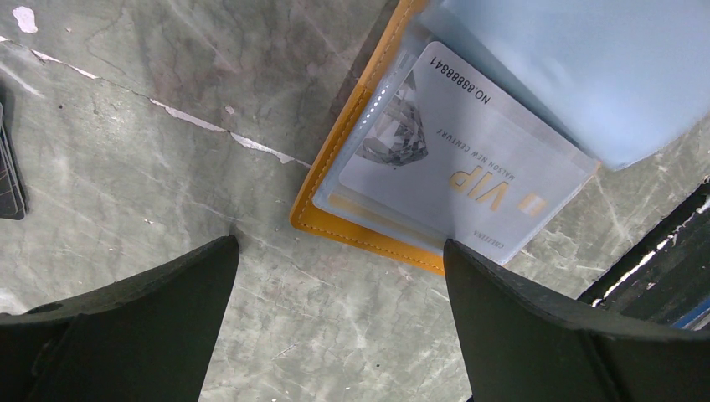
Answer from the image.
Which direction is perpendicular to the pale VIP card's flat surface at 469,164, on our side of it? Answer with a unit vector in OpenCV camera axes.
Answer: x=0.12, y=0.52, z=-0.84
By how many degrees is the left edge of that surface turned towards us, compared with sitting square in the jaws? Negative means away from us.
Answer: 7
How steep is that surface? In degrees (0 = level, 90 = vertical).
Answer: 2 degrees.
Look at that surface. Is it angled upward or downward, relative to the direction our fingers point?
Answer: Up.
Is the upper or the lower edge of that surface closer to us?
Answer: Upper.
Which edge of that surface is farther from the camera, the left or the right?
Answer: Right.
